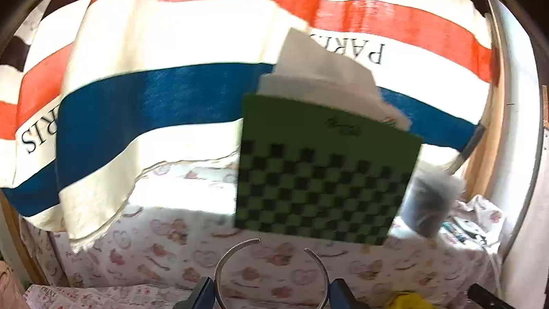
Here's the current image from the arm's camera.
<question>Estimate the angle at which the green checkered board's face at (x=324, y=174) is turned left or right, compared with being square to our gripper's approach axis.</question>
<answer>2° left</answer>
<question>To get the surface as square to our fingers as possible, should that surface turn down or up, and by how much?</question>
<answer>Turn it 19° up</answer>
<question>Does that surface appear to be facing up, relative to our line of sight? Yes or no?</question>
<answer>No</answer>
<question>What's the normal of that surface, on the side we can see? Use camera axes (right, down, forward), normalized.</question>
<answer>x=-0.01, y=0.26, z=-0.97</answer>
